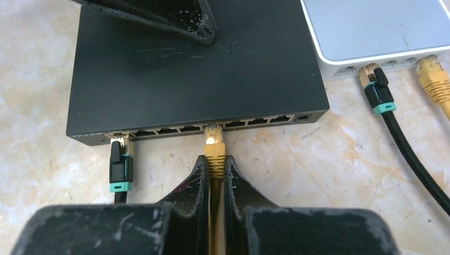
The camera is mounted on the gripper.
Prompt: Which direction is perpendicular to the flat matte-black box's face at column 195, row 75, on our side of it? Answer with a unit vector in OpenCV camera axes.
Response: x=0.00, y=-0.31, z=-0.95

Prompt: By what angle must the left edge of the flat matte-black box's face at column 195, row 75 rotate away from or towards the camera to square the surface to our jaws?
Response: Turn it 1° towards the camera.

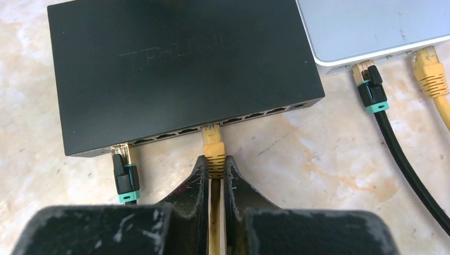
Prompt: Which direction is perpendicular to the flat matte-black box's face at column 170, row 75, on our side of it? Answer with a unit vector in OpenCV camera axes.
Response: x=-0.01, y=-0.14, z=-0.99

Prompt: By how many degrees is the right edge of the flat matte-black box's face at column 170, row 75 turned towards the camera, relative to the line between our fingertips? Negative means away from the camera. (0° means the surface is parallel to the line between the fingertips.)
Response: 1

